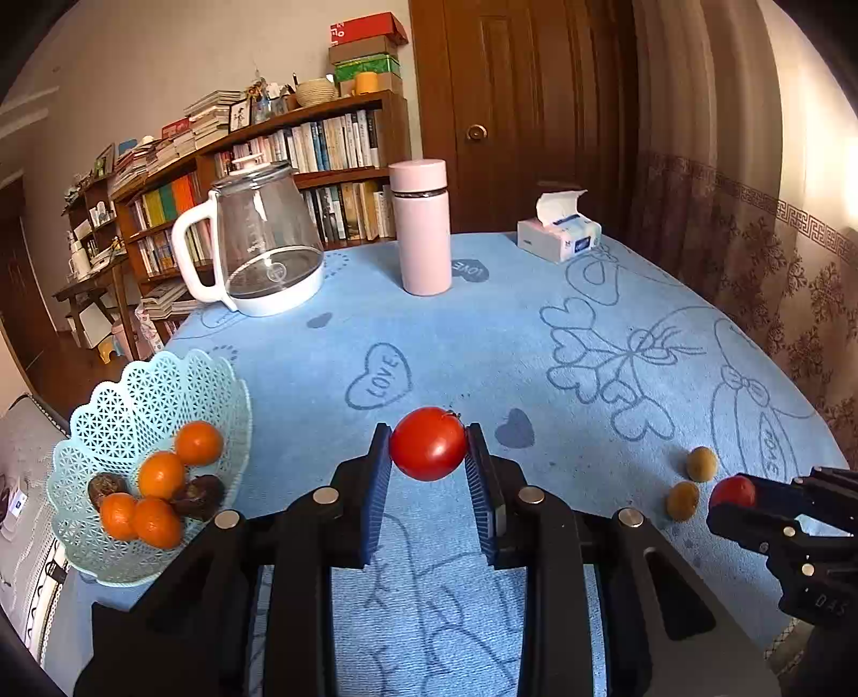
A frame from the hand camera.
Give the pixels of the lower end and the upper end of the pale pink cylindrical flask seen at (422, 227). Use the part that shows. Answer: (428, 295) and (416, 159)
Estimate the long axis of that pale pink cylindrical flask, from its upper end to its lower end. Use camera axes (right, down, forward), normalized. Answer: (0.07, 0.79, 0.61)
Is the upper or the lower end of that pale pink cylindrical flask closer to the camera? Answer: upper
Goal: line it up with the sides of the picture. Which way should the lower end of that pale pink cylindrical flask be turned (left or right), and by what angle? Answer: turn it 5° left
